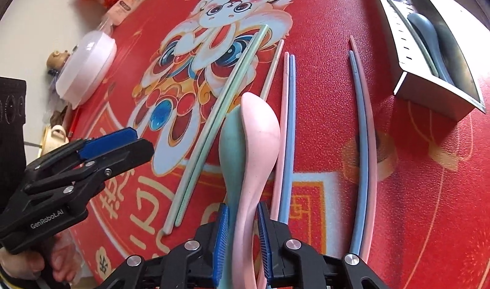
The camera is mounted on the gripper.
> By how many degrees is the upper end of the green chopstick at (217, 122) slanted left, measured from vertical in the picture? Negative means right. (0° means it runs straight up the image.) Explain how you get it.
Ends: upper (266, 24); lower (177, 226)
Result: -24
